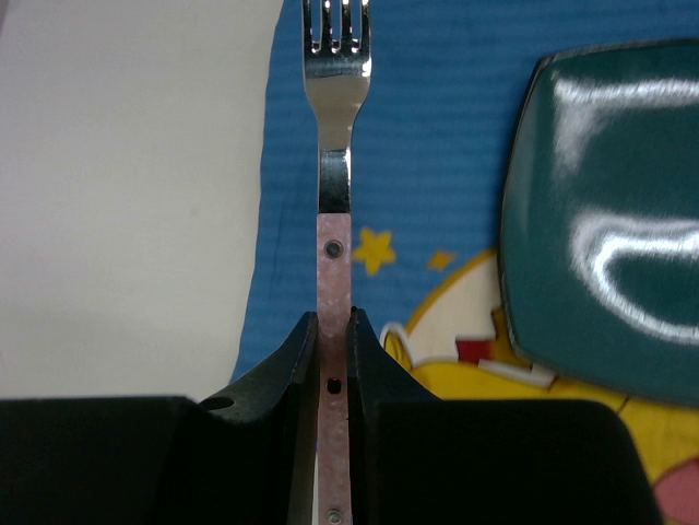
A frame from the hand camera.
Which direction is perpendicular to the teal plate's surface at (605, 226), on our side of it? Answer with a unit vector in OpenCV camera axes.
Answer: (-0.26, -0.12, -0.96)
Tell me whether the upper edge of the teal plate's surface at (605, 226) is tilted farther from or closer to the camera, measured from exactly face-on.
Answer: farther
